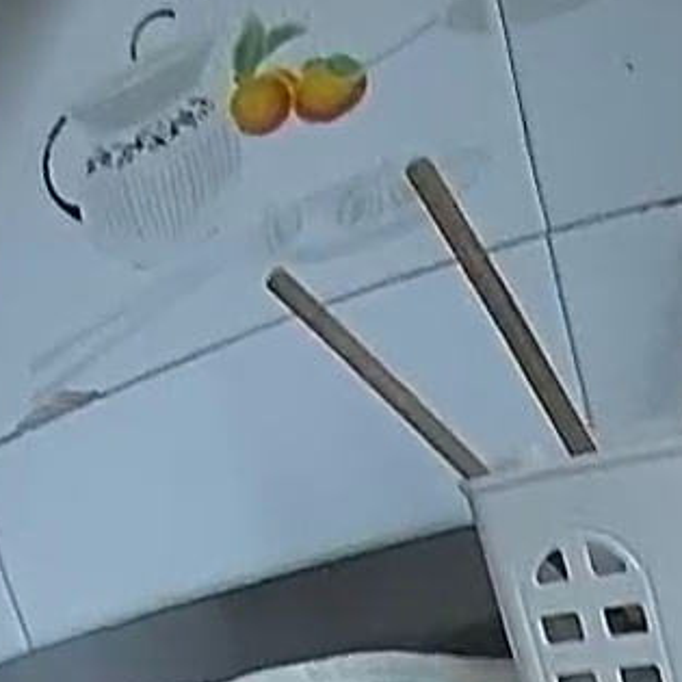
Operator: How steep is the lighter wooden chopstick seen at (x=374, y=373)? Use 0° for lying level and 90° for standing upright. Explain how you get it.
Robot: Ends: right (x=481, y=475); left (x=268, y=272)
Axis, left to right (right, down, forward): (0.71, 0.70, 0.08)
Up: (-0.28, -0.96, 0.04)
Result: 60 degrees
